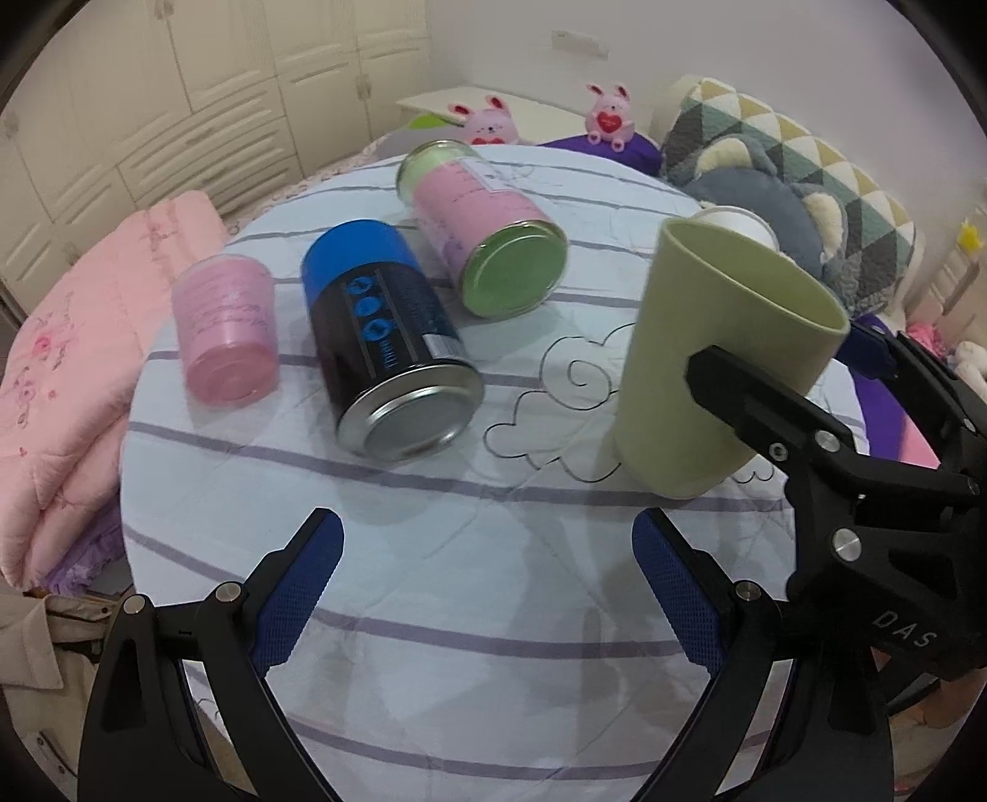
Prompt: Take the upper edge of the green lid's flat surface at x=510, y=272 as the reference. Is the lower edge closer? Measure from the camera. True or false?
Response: False.

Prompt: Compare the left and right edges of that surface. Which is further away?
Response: The right edge.

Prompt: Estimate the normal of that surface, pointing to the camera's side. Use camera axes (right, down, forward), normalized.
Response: x=0.39, y=0.77, z=-0.50

